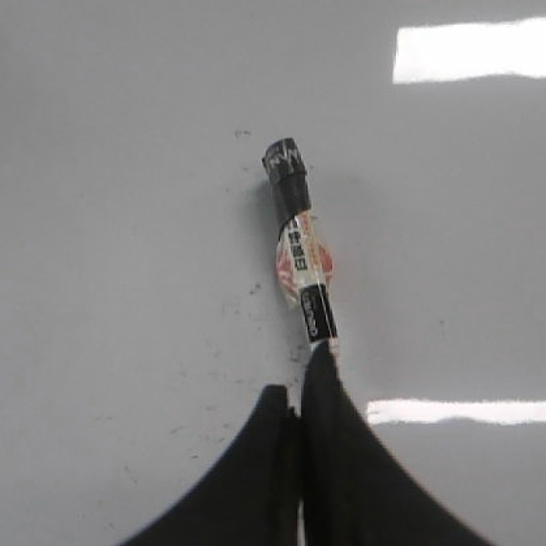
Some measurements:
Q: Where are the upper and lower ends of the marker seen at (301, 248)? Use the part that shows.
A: (278, 140) and (322, 355)
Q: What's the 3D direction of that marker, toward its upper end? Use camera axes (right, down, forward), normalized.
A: [-0.18, -0.95, 0.23]
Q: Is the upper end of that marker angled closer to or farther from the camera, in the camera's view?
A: farther from the camera
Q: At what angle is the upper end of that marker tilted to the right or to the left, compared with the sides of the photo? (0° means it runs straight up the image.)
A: 12° to the left
